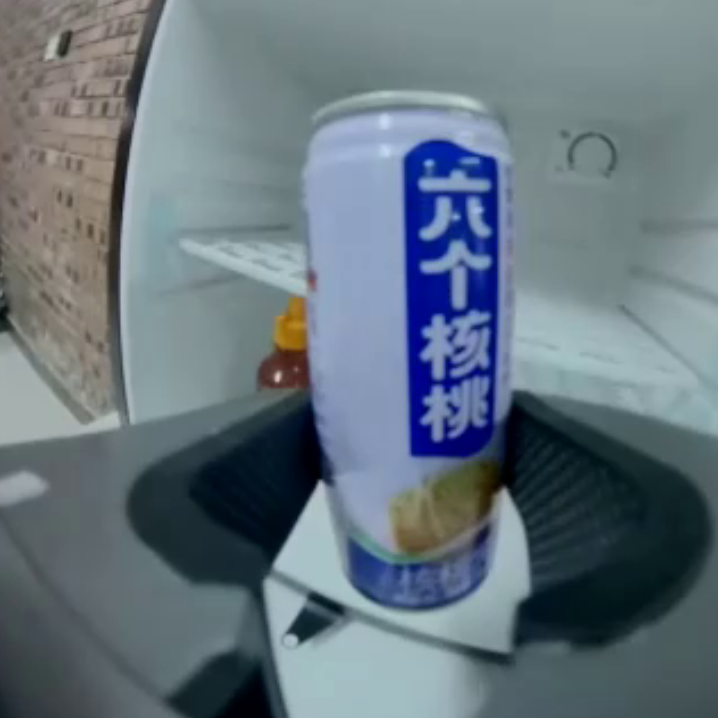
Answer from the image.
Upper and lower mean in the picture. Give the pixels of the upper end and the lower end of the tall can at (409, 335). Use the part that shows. (414, 92) and (404, 607)
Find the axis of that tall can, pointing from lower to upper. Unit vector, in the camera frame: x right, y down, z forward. x=-0.02, y=-0.91, z=-0.40
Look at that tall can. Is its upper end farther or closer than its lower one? closer
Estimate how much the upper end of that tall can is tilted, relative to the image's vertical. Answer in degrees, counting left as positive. -1
